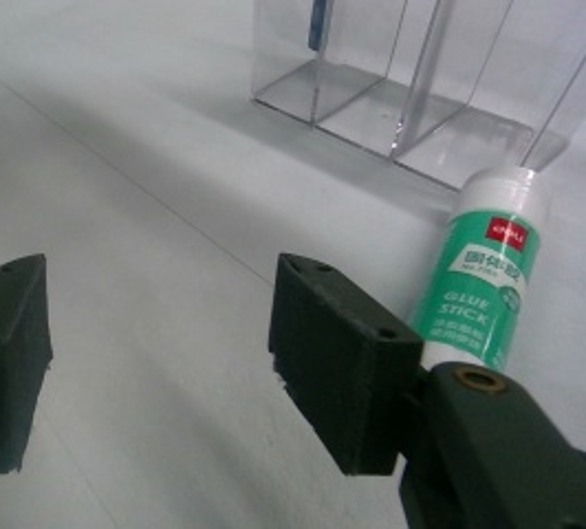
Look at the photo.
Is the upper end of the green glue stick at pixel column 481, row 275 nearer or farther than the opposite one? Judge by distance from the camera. farther
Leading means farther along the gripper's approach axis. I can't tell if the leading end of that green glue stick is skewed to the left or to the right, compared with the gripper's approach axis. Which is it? right
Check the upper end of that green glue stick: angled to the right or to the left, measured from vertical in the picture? right
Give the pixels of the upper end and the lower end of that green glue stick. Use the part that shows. column 518, row 168 and column 446, row 375
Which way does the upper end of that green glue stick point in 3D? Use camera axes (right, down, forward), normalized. (0.39, -0.66, 0.64)
